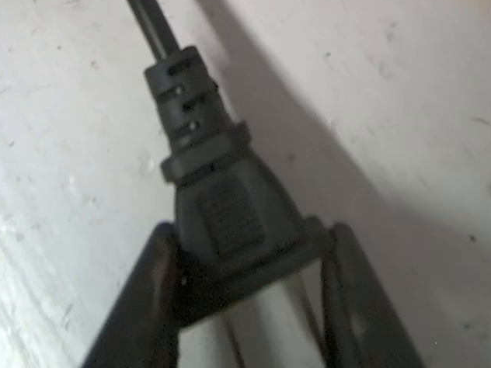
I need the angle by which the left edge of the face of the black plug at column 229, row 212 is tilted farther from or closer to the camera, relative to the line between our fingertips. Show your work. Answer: Normal (right, down, forward): [-0.03, -0.02, -1.00]
Line between the fingertips: [1.00, 0.01, -0.01]
Result: 1° farther from the camera
